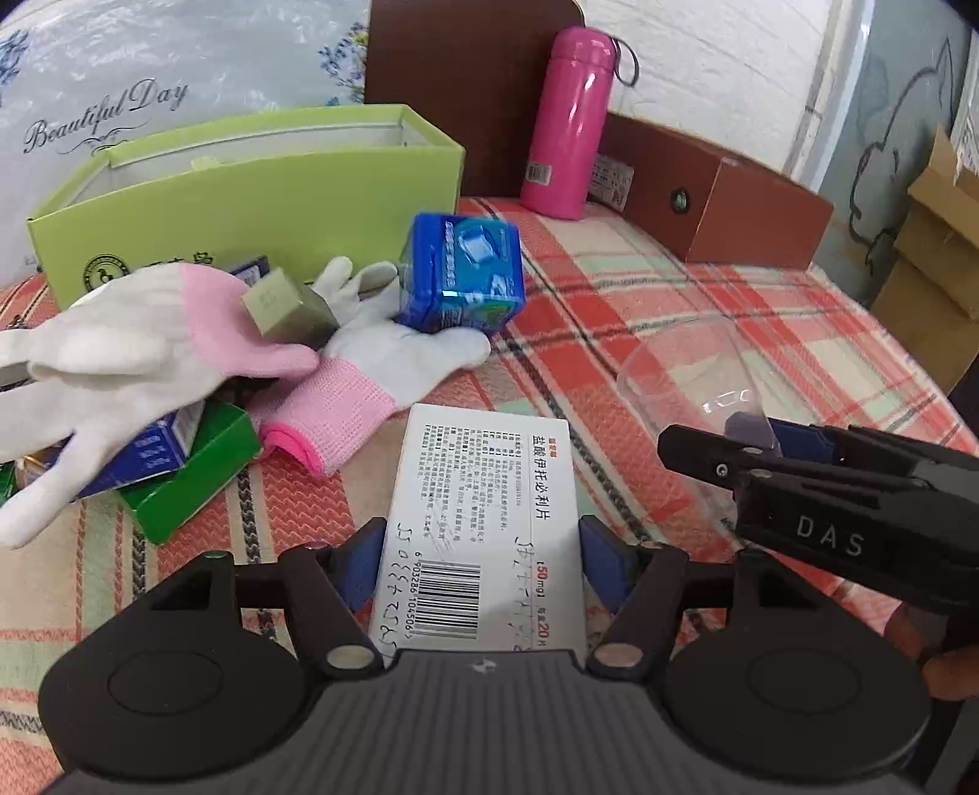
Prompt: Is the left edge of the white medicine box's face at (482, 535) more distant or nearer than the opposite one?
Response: nearer

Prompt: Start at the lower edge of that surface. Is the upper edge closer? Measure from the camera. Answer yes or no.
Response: no

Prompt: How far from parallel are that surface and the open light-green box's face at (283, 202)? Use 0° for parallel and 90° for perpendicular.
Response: 87 degrees

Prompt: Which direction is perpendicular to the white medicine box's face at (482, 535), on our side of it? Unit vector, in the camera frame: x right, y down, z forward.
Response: [0.15, -0.70, -0.70]

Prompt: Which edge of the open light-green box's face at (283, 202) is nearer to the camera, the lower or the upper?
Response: upper

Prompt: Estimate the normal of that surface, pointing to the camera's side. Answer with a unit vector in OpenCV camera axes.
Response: [0.36, 0.73, -0.58]

